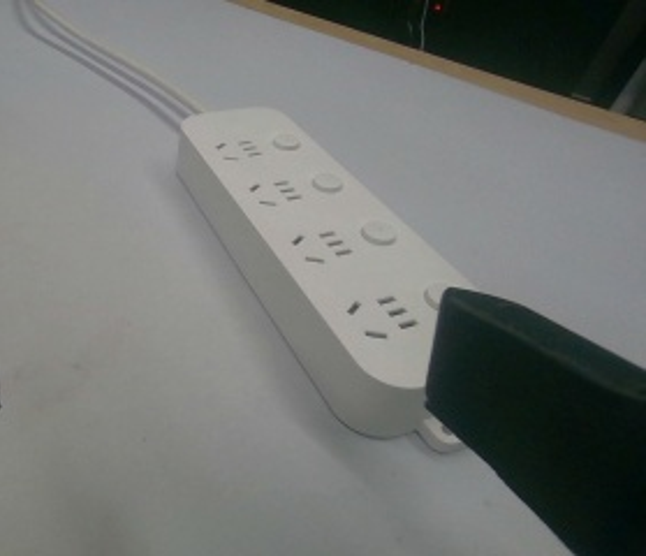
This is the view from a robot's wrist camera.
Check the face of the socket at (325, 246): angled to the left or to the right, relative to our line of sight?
right
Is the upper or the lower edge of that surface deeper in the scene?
upper
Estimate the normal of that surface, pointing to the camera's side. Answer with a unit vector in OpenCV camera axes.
x=0.23, y=-0.73, z=-0.65
